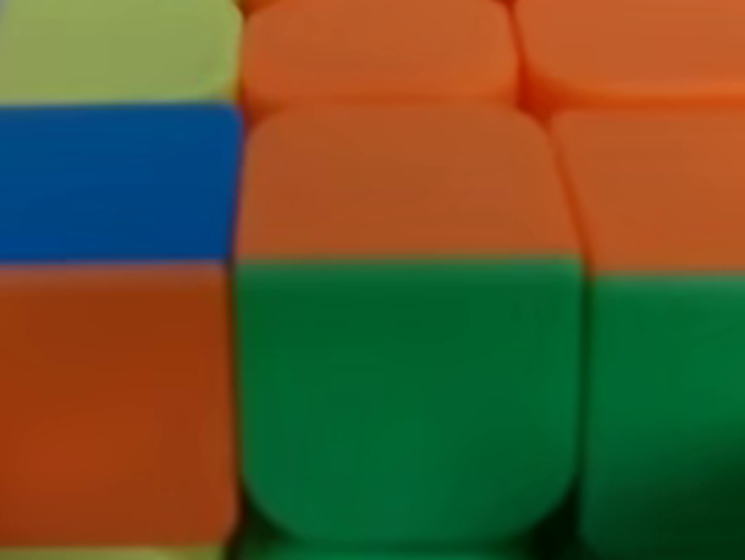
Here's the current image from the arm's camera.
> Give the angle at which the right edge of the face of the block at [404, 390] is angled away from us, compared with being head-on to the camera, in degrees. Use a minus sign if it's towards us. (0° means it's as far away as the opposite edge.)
2
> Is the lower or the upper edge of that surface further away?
The lower edge.
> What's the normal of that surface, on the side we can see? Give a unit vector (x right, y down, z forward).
x=0.01, y=0.53, z=-0.85
